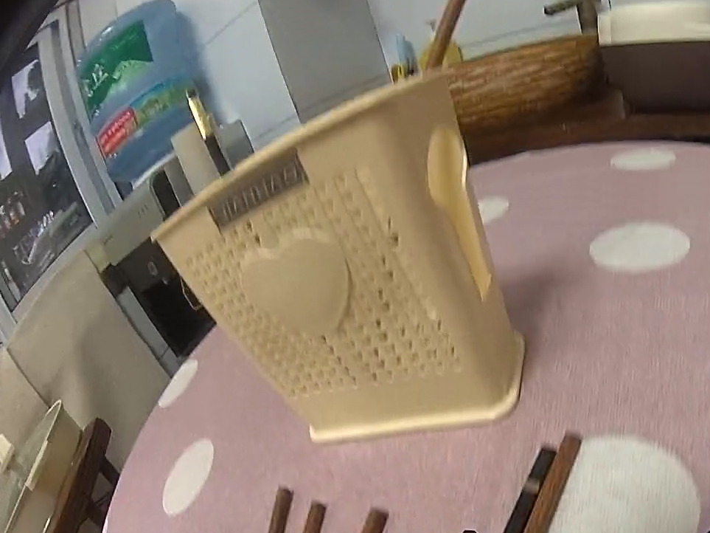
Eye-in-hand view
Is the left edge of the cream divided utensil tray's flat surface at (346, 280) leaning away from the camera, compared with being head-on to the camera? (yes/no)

Yes.

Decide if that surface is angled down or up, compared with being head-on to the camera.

Down.

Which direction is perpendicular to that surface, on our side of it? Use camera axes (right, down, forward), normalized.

[-0.34, 0.56, -0.75]

